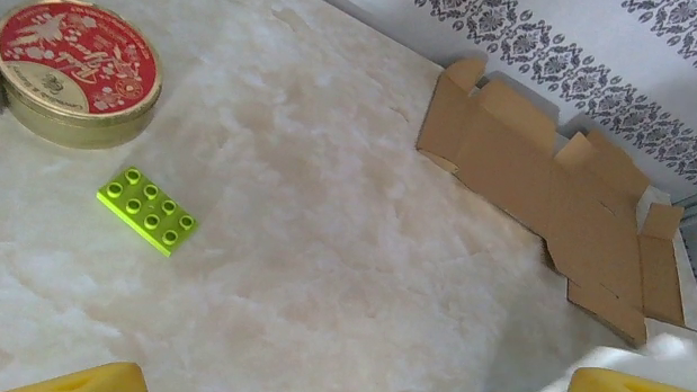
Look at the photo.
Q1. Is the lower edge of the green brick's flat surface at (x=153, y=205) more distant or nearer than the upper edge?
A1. Nearer

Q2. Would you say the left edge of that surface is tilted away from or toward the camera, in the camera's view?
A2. Toward

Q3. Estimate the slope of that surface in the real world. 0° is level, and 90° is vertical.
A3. 2°

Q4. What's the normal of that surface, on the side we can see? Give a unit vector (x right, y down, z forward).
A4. x=0.50, y=-0.40, z=-0.77

